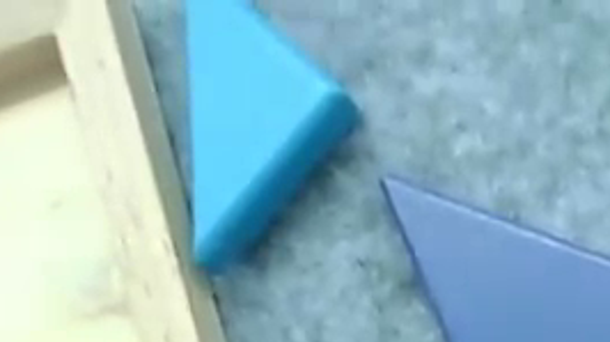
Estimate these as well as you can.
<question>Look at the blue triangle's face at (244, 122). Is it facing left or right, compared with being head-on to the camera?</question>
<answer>Left</answer>
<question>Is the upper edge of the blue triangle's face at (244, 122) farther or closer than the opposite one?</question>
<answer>Farther</answer>
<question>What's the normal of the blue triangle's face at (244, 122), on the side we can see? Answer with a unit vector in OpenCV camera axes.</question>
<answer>(-0.41, -0.33, -0.85)</answer>
